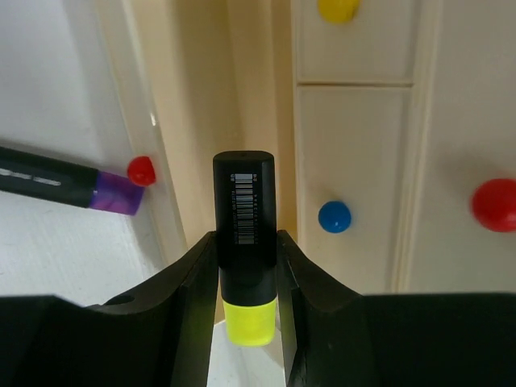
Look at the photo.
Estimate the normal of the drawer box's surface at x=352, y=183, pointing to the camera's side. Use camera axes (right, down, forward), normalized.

[-0.83, 0.27, -0.48]

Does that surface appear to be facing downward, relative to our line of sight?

yes

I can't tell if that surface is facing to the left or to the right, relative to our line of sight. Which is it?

to the left

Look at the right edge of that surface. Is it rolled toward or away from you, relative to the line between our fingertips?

toward me

